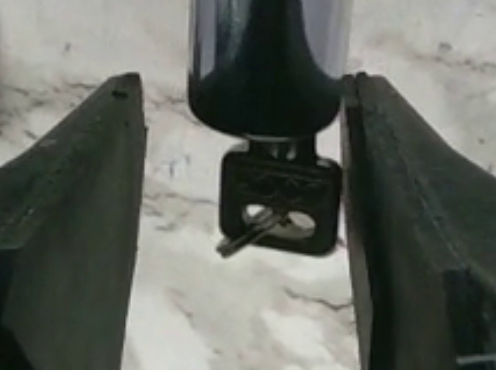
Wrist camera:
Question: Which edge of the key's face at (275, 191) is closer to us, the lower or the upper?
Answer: upper

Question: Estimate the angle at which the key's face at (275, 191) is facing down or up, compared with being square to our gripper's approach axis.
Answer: up by 30 degrees

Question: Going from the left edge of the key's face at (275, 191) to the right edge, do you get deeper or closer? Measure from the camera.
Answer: closer

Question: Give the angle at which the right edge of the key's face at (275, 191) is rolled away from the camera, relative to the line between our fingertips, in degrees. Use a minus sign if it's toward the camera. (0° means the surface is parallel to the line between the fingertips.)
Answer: -7

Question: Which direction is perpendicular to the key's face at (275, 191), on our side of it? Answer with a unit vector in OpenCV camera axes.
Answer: [-0.16, 0.54, -0.83]

